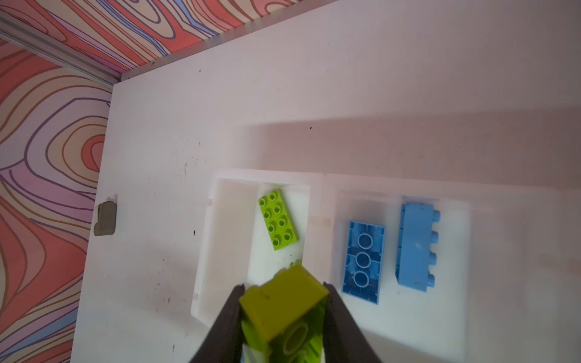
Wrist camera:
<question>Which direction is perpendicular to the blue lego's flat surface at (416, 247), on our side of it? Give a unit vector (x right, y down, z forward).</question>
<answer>[-0.41, -0.13, -0.90]</answer>
